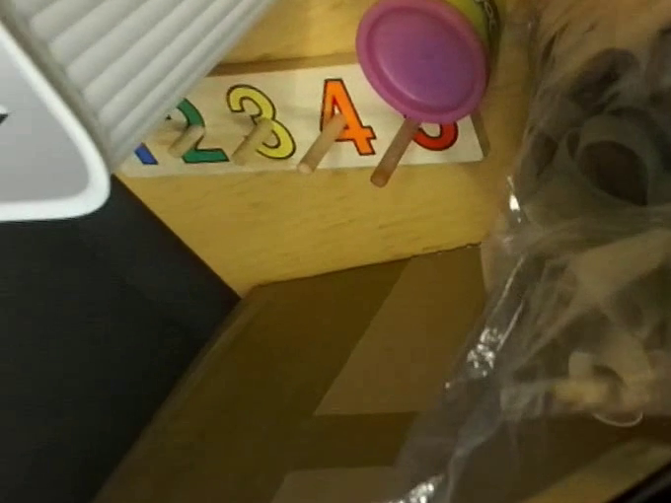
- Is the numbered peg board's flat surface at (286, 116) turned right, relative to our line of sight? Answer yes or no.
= No.
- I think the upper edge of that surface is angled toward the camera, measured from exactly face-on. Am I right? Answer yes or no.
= Yes.
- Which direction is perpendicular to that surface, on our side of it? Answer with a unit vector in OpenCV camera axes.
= (-0.42, 0.63, -0.65)
